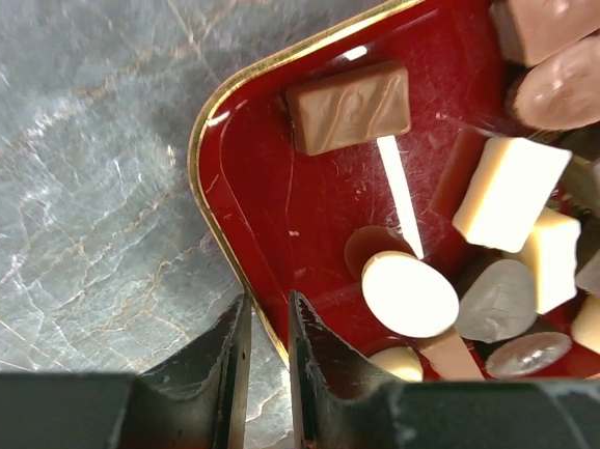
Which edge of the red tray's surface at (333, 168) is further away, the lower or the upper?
the lower edge
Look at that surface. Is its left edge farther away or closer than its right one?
closer
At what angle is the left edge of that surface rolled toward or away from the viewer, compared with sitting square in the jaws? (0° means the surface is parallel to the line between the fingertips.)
4° toward the viewer
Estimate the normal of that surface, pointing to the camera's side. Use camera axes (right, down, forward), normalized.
[0.13, 0.37, -0.92]
